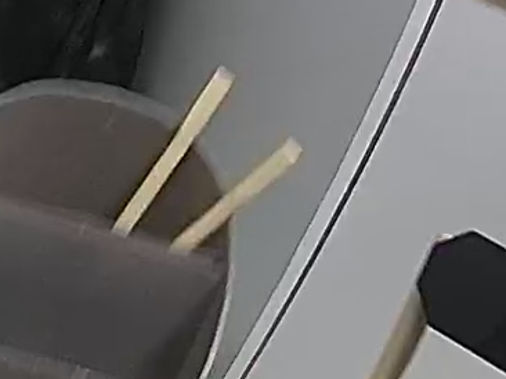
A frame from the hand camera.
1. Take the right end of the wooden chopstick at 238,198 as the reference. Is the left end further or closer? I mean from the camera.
further
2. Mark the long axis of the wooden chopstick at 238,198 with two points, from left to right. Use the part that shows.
175,250 and 300,145
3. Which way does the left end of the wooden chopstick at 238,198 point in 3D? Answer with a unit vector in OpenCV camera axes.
x=-0.75, y=0.61, z=0.25
